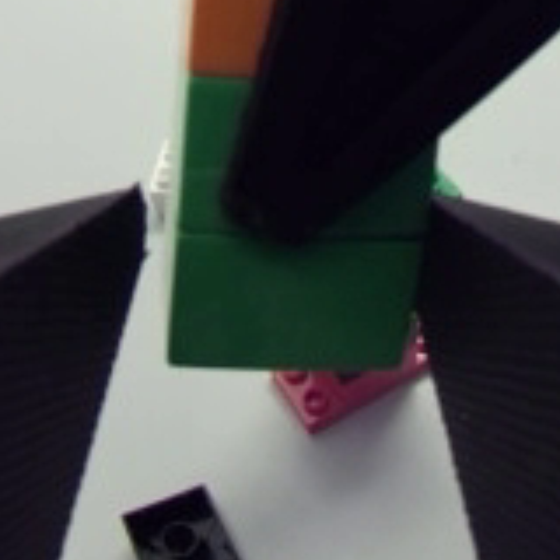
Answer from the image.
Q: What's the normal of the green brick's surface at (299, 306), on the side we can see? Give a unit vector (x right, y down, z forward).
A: x=0.13, y=0.41, z=-0.90
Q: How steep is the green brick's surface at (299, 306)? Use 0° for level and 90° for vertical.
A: 58°
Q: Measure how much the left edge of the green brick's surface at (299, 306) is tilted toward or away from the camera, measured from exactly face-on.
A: 10° toward the camera
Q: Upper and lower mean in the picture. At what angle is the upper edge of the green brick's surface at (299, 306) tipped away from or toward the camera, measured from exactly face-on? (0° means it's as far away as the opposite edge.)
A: 26° toward the camera
